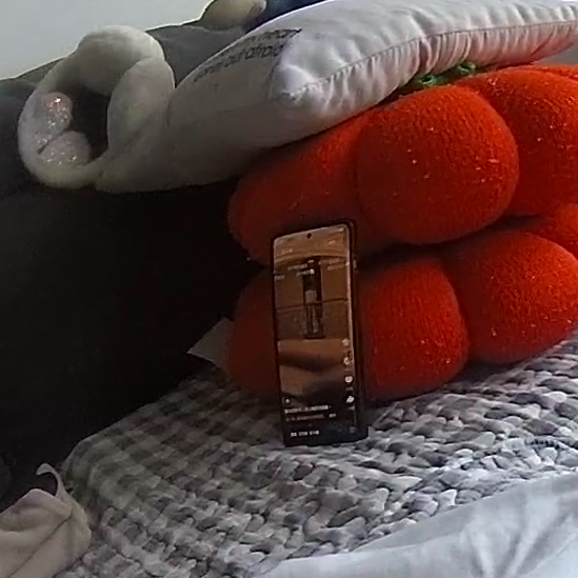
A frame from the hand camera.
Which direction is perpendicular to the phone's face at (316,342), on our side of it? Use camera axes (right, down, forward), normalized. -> [-0.58, 0.00, -0.82]
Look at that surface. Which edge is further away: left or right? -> the left edge
